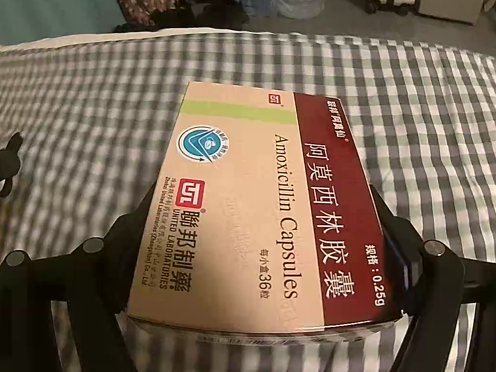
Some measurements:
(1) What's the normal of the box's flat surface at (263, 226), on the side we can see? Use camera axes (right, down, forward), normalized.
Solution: (0.07, -0.60, -0.79)
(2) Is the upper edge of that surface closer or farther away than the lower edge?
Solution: Farther away.
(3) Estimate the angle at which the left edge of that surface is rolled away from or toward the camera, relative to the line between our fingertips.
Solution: 6° toward.
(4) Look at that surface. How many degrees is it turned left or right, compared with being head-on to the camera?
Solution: 7° right.
